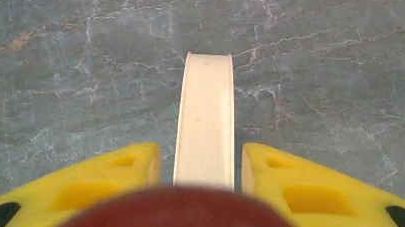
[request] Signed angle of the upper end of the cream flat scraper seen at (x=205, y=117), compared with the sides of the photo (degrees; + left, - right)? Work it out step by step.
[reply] Ends: upper (x=209, y=54); lower (x=201, y=186)
Result: -4
